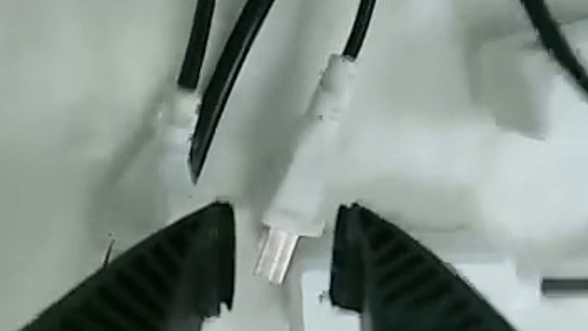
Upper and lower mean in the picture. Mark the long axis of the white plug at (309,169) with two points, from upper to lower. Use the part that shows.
(348,58) and (269,281)
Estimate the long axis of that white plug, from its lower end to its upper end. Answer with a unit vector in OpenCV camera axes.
[0.32, -0.92, -0.23]
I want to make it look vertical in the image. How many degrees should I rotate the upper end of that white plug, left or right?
turn it 19 degrees left
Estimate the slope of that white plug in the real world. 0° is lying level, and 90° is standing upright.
4 degrees
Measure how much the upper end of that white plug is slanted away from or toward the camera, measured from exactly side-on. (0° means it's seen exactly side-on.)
13 degrees toward
